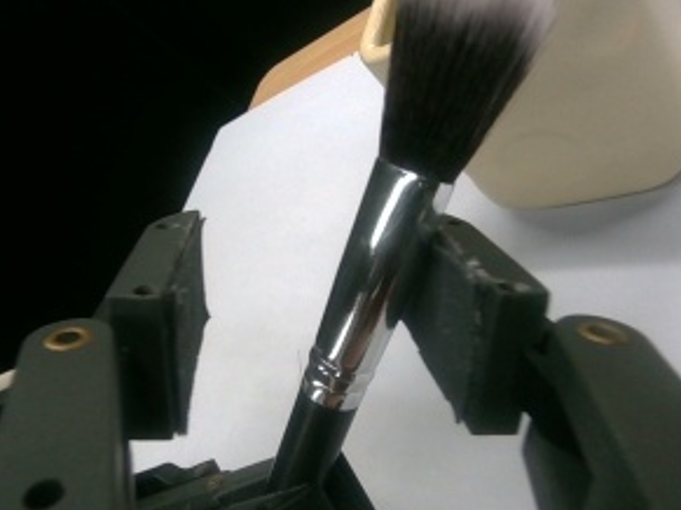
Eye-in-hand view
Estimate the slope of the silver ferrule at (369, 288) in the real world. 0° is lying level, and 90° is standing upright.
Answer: 26°
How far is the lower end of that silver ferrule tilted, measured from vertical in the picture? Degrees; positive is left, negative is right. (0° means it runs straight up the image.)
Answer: 17
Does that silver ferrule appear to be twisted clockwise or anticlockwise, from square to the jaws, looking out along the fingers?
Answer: clockwise
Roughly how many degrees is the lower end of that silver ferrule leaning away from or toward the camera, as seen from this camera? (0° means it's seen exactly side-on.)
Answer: away from the camera by 18°
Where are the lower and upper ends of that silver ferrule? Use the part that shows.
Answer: (333, 409) and (405, 166)
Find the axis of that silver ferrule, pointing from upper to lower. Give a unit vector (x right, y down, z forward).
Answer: (-0.25, 0.94, 0.25)
